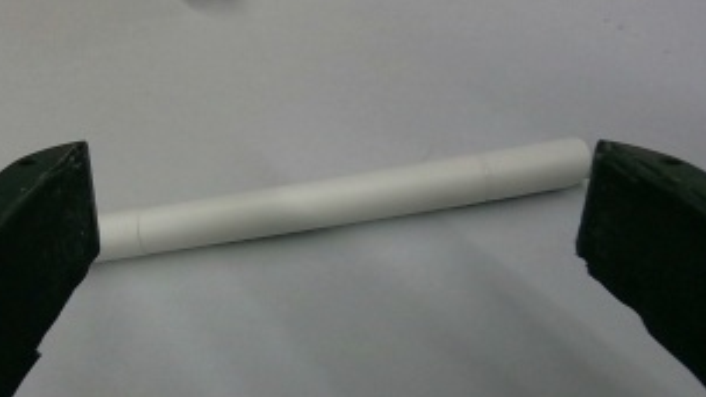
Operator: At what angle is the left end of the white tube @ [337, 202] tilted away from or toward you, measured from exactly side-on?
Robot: 4° toward me
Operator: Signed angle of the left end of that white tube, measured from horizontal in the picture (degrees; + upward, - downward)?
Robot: -9
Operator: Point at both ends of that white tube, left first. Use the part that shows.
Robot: [99, 240] and [591, 160]
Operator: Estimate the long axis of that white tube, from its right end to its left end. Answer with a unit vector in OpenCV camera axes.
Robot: [-0.98, 0.17, -0.09]
